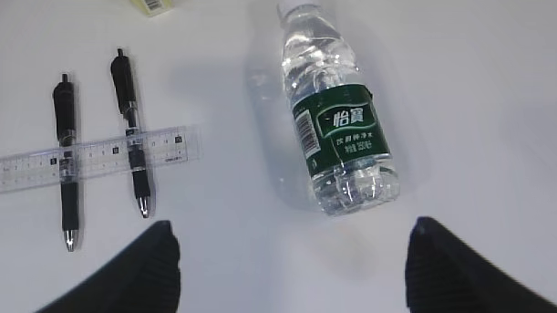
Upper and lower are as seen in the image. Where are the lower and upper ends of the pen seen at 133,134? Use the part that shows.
147,217 and 118,48
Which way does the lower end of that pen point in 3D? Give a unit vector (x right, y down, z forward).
x=0.25, y=0.94, z=-0.25
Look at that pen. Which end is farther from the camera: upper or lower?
The upper end
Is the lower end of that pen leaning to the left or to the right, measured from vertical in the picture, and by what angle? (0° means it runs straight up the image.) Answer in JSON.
{"direction": "right", "degrees": 10}
